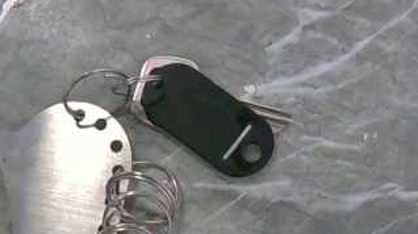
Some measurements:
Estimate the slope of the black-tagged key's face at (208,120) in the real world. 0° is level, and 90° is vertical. 1°
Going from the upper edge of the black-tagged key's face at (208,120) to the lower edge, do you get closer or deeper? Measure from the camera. Closer
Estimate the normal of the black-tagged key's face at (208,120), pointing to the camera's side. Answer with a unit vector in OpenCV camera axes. x=-0.02, y=-0.29, z=-0.96
